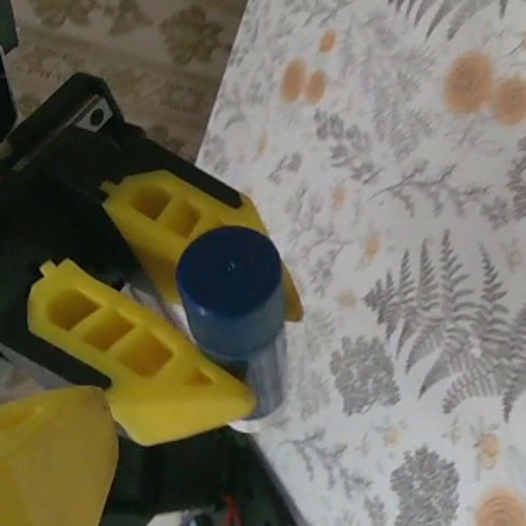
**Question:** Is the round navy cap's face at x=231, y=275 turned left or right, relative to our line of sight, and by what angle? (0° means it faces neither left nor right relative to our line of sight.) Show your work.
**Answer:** Normal (right, down, forward): x=-0.07, y=-0.43, z=-0.90
Result: left by 7°

